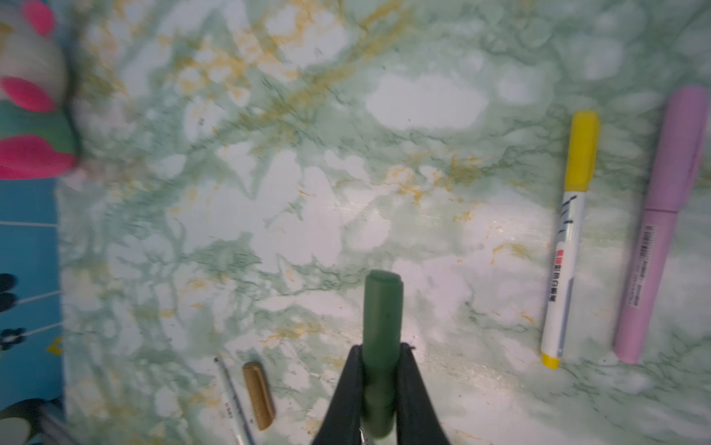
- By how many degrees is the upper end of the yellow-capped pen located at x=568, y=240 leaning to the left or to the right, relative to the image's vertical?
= Right by 9 degrees.
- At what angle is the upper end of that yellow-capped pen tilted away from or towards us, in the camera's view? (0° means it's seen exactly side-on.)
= Towards by 6 degrees.
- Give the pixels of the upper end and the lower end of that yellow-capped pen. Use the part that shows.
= x=589, y=109 and x=547, y=366
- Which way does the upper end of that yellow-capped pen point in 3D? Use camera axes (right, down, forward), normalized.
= [0.09, -0.99, -0.13]
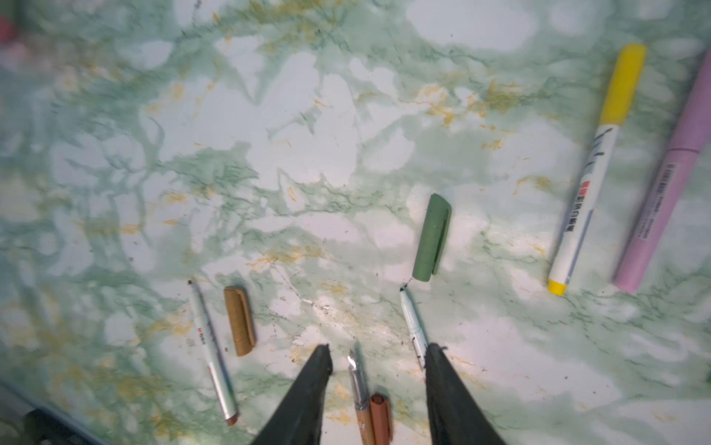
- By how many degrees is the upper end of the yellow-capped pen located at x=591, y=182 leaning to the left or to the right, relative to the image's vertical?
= Right by 18 degrees.
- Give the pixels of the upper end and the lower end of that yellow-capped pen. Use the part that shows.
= x=635, y=43 and x=555, y=294
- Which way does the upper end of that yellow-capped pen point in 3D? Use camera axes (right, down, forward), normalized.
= [0.22, -0.96, -0.17]
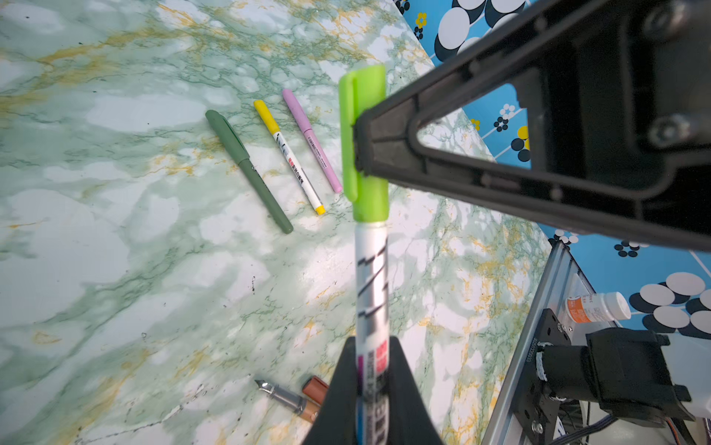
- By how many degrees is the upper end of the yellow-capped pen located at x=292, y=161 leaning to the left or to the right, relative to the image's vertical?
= Left by 30 degrees.
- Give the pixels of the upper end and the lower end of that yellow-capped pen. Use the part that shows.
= x=257, y=99 and x=323, y=214
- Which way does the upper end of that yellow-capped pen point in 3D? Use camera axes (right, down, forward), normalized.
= [-0.53, -0.84, 0.04]
